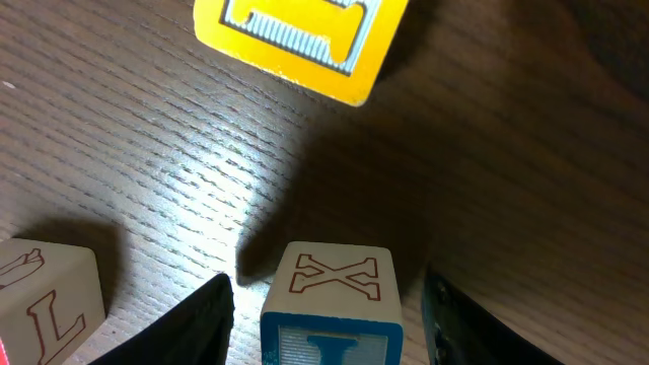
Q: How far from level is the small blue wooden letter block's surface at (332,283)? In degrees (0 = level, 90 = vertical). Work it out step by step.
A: Normal (right, down, forward): (0.04, -0.94, -0.34)
Up: (-0.08, 0.31, -0.95)
Result: 89 deg.
